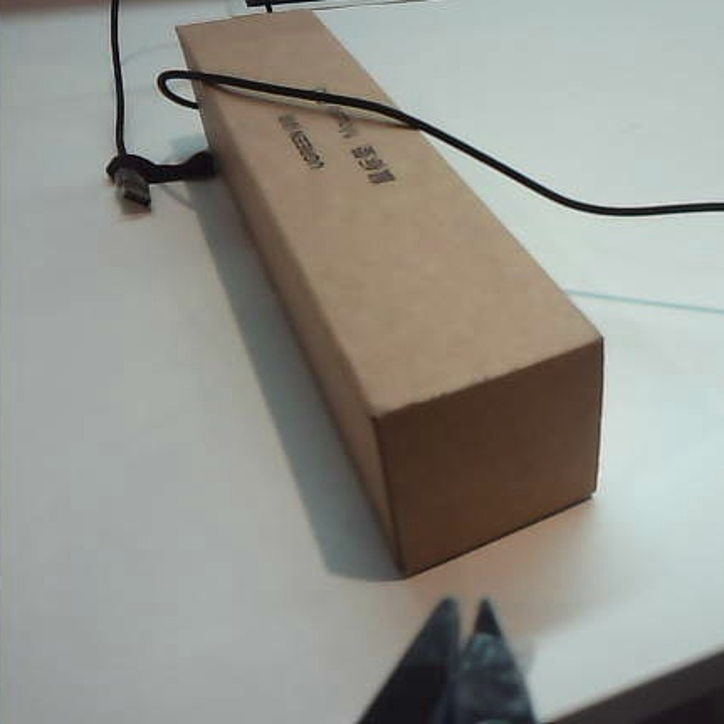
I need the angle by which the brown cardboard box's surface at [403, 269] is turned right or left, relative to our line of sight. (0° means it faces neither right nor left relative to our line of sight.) 9 deg left
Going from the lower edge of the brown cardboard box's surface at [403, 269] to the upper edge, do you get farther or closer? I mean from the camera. Farther
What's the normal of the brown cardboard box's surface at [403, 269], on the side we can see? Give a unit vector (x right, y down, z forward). [-0.14, -0.73, -0.67]
